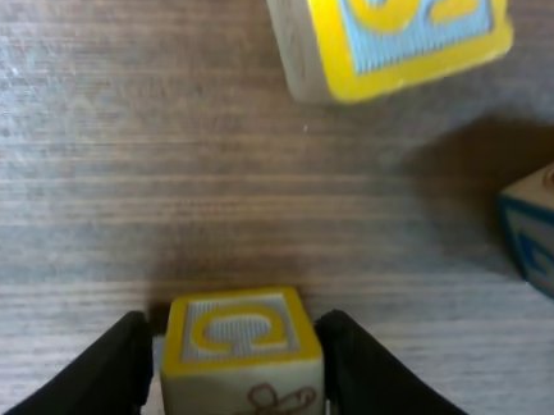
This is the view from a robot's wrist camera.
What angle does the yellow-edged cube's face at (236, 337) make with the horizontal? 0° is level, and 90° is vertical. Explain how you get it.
Normal (right, down, forward): x=-0.02, y=-0.94, z=-0.34
Up: x=0.14, y=0.26, z=-0.95
Result: 86 degrees
